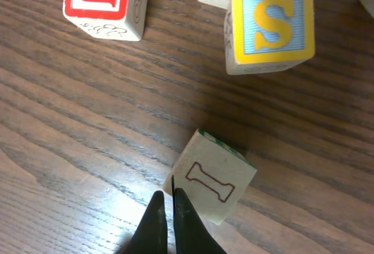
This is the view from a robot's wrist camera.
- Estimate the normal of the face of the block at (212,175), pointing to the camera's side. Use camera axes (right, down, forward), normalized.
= [0.06, 0.03, -1.00]
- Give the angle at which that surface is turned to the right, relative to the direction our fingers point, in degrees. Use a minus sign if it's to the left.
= -3
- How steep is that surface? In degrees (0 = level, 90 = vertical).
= 7 degrees.
